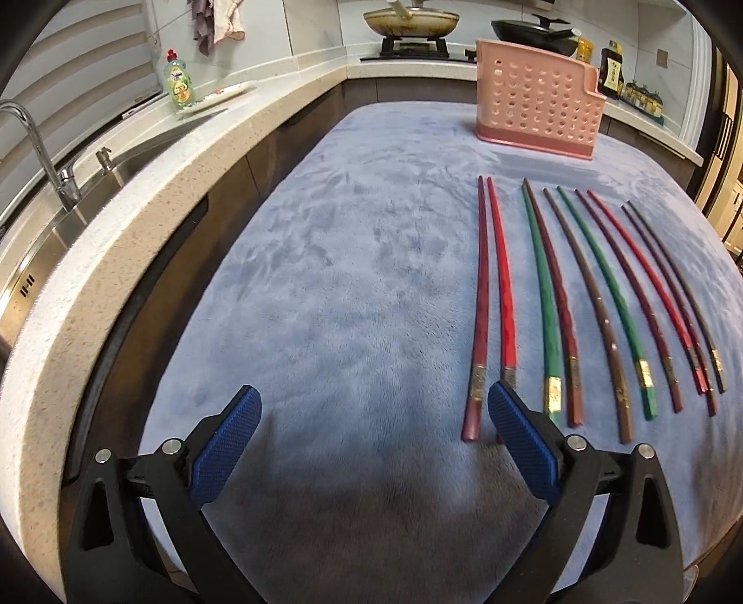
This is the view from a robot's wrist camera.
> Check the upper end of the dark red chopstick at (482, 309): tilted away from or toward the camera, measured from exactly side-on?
Away from the camera
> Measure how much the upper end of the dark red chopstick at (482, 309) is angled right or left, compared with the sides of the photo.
2 degrees right
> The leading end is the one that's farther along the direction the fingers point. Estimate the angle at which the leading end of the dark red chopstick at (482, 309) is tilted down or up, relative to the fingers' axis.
39 degrees up
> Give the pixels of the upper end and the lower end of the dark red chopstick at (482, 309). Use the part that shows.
(479, 176) and (468, 442)
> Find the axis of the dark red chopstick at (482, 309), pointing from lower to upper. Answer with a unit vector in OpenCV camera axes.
(0.26, -0.78, 0.56)
